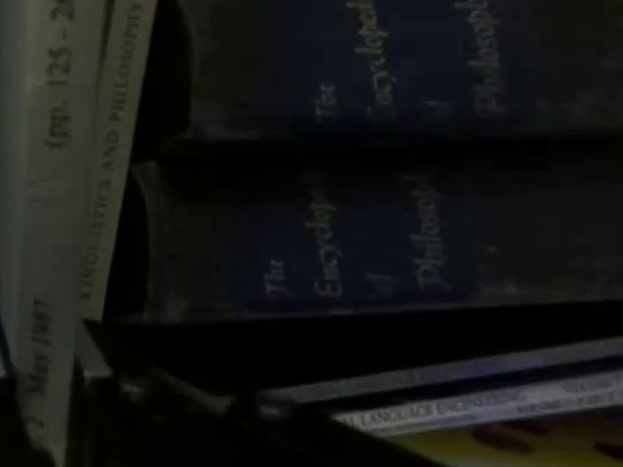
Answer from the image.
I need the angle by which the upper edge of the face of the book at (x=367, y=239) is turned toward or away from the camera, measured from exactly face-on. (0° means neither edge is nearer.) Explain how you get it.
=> Normal (right, down, forward): (0.49, -0.16, -0.86)
Result: away from the camera by 10 degrees
